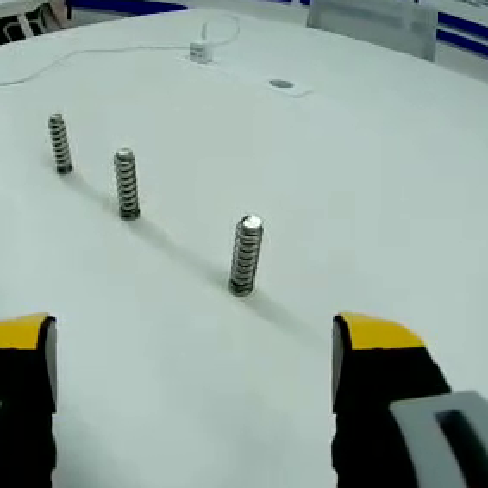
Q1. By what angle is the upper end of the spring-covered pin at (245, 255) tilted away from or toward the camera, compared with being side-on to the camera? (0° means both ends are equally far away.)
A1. toward the camera by 47 deg

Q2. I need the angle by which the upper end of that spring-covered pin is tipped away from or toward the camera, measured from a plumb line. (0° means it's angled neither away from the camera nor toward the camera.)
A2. 0 deg

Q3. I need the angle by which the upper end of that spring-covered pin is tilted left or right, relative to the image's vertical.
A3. right by 9 deg

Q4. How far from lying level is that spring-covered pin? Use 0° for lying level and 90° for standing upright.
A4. 90 deg

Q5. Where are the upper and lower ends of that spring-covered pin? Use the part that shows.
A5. (252, 214) and (239, 296)

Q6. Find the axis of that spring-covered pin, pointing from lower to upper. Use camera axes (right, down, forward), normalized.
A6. [0.10, -0.71, -0.70]

